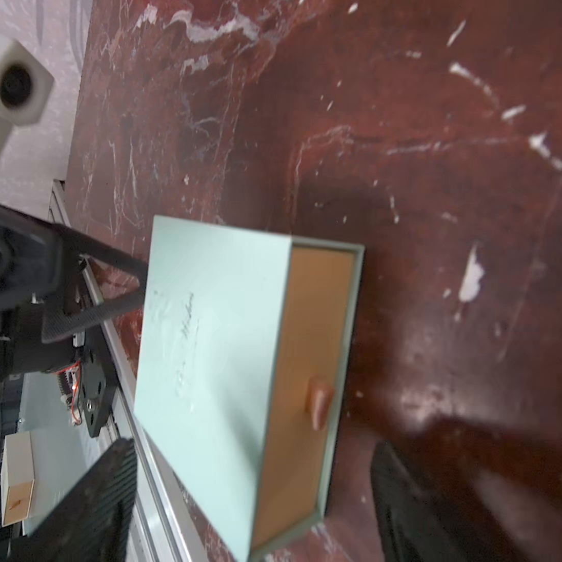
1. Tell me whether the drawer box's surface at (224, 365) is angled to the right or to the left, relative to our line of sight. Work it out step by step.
Normal (right, down, forward): (-0.70, -0.01, -0.71)
Result: left
